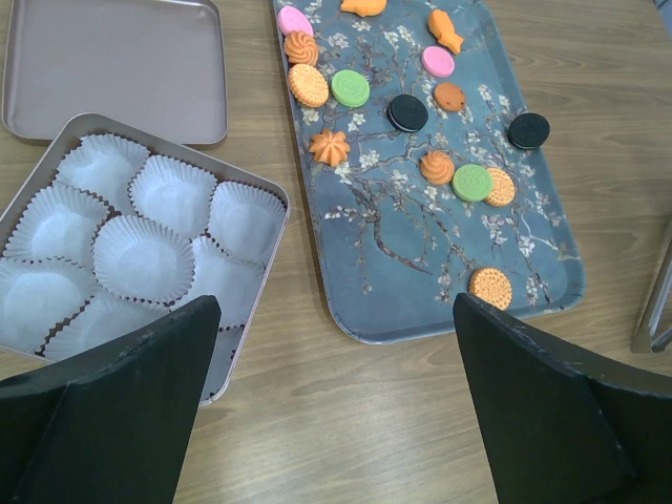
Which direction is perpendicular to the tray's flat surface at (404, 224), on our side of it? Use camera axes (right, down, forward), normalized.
[0.29, -0.30, -0.91]
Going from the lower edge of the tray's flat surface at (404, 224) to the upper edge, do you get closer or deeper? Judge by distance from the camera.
Deeper
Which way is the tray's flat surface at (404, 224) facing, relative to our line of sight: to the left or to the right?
Right
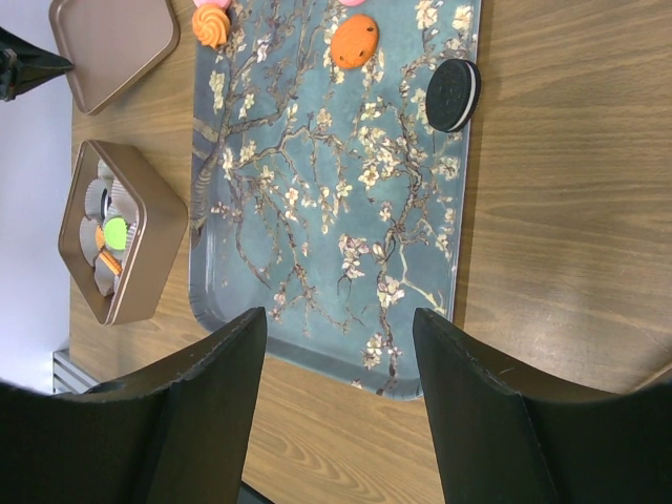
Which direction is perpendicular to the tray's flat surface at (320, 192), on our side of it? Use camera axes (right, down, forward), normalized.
[-0.61, 0.04, -0.79]
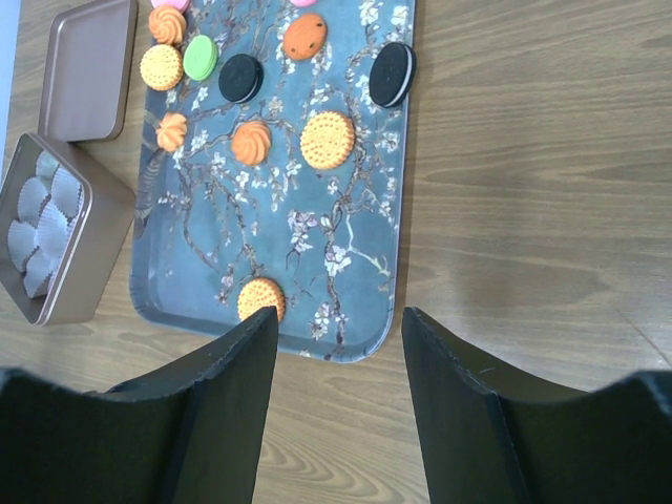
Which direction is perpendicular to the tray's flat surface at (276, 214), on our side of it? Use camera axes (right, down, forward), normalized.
[-0.49, -0.06, -0.87]
